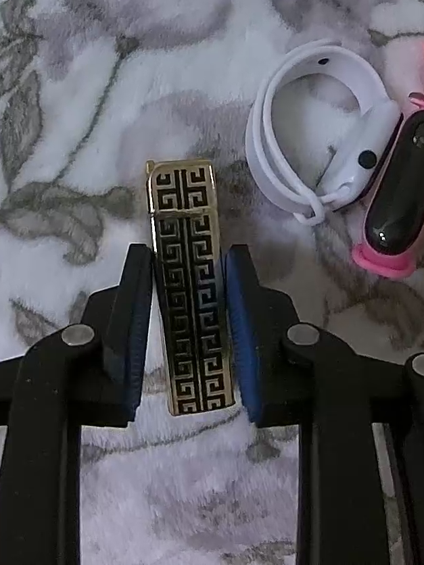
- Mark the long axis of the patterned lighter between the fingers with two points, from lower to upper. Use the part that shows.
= 209,412 and 175,158
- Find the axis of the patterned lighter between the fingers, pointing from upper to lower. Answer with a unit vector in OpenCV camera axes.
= x=0.13, y=0.98, z=0.15
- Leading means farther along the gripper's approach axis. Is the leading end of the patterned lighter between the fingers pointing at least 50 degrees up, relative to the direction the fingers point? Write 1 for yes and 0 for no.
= 1
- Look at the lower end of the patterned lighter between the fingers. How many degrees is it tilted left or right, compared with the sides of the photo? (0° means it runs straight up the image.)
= right by 7 degrees
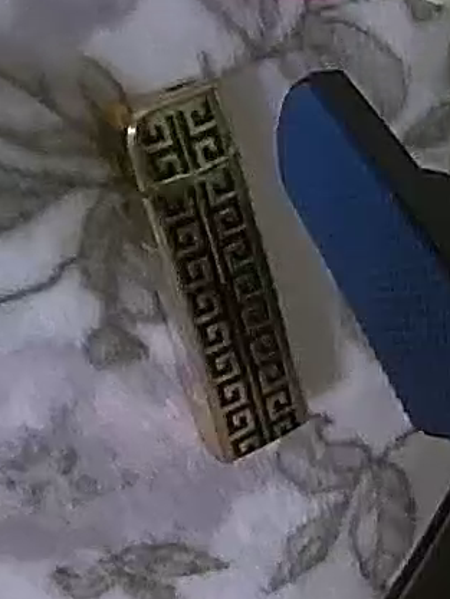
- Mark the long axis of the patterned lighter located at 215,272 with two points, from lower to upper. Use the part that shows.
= 261,452 and 163,91
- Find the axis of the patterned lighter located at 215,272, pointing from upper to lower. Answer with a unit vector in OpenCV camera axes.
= x=0.26, y=0.89, z=0.39
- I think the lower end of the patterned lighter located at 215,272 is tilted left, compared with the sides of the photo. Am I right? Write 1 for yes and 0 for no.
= 0
